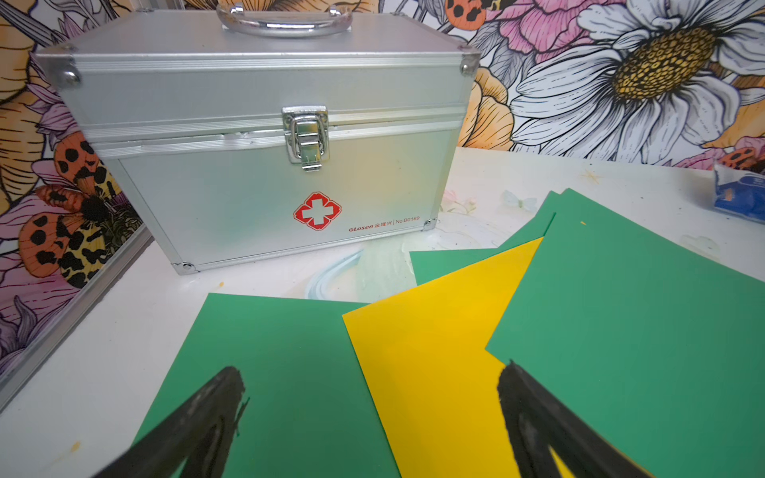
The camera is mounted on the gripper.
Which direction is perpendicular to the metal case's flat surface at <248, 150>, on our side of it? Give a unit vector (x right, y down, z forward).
x=0.31, y=0.68, z=-0.67
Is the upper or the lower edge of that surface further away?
Lower
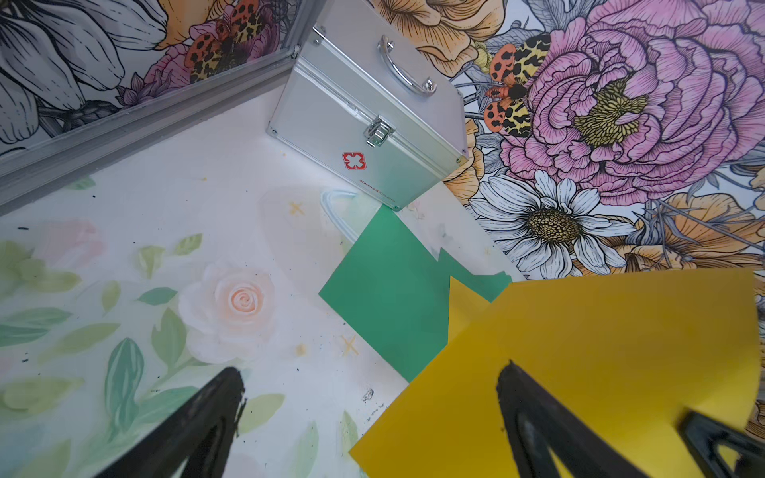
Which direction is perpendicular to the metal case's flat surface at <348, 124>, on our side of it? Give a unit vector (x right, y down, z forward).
x=-0.11, y=0.83, z=-0.54
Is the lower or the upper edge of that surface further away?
Lower
